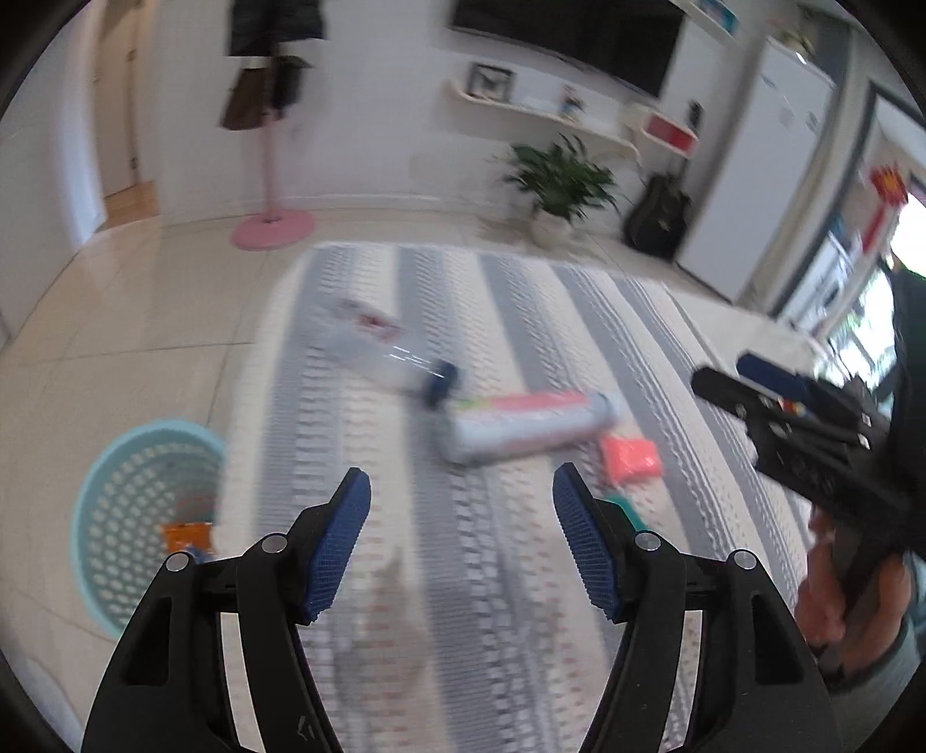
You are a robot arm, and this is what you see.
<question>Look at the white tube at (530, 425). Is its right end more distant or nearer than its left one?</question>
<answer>more distant</answer>
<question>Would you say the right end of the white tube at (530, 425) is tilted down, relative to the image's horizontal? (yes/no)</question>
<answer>no</answer>
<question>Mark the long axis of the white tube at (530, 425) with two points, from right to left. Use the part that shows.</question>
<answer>(621, 409) and (437, 438)</answer>
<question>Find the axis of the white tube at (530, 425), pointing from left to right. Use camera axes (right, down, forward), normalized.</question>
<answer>(0.93, -0.07, 0.37)</answer>
